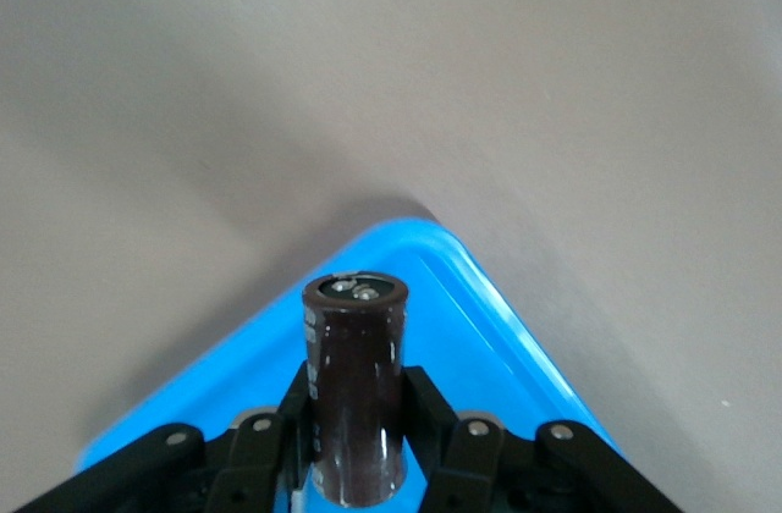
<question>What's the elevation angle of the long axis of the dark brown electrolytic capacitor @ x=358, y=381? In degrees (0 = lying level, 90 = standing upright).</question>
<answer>2 degrees</answer>
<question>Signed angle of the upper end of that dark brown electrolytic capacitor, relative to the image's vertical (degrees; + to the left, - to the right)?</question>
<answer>2</answer>
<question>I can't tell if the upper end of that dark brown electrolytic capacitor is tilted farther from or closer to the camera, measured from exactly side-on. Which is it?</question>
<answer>closer</answer>
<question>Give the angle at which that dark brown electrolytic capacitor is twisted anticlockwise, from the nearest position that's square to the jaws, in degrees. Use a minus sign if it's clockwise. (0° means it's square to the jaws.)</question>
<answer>0</answer>
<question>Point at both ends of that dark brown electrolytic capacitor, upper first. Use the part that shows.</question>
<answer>x=354, y=272 and x=362, y=506</answer>
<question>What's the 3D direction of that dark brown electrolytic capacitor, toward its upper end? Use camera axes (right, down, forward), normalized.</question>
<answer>[-0.02, -0.97, -0.23]</answer>
